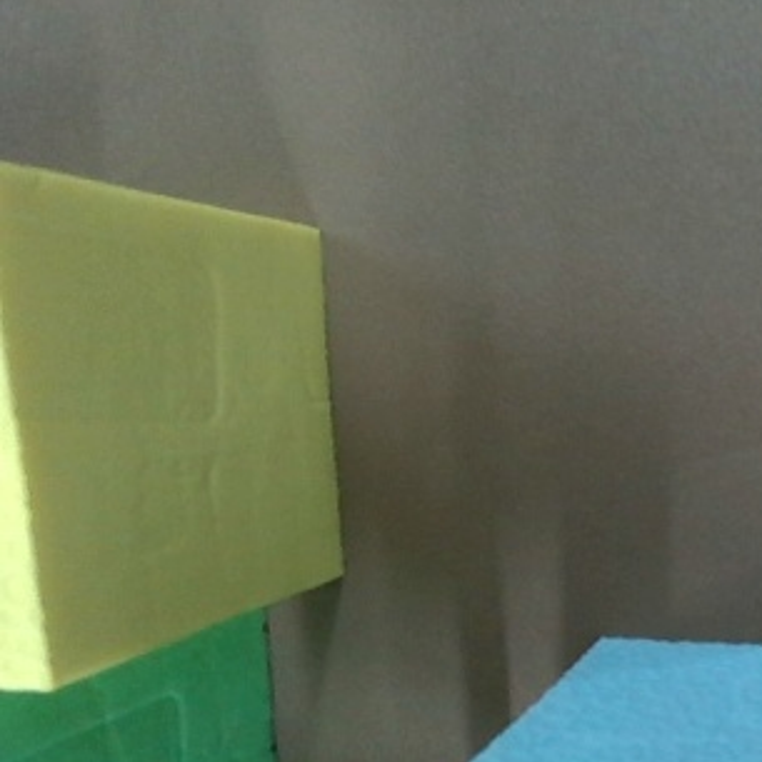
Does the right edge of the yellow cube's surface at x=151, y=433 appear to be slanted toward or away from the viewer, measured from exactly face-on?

away

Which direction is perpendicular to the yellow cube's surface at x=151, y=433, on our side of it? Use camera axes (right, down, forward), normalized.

(0.87, -0.03, -0.49)

